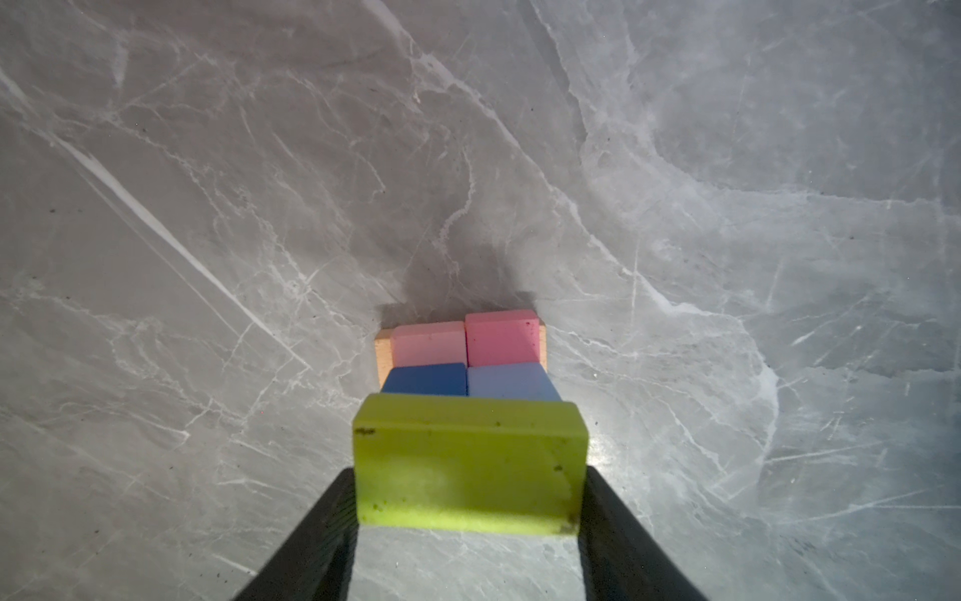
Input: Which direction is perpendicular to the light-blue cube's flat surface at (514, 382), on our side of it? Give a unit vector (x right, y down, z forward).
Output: x=-0.06, y=-0.95, z=-0.31
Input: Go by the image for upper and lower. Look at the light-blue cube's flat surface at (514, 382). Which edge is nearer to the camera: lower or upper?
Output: the lower edge
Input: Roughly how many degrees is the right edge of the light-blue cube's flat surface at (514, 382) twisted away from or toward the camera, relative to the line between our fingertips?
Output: toward the camera by 4°
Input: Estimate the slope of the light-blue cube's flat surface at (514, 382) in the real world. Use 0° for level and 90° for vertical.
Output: 84°
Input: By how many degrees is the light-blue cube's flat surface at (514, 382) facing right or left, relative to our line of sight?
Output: left by 2°
